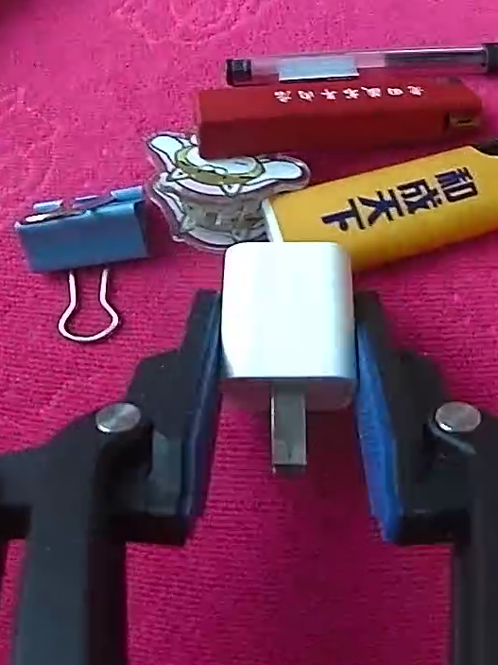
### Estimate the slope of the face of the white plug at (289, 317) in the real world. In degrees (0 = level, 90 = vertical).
4°

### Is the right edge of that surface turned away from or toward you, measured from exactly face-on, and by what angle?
0°

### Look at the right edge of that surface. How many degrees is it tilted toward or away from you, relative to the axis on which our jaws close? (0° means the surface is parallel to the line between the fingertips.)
0°

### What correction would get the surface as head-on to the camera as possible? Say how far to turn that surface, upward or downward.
turn it down by 26°

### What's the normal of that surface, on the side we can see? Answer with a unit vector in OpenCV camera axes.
[-0.05, -0.41, -0.91]

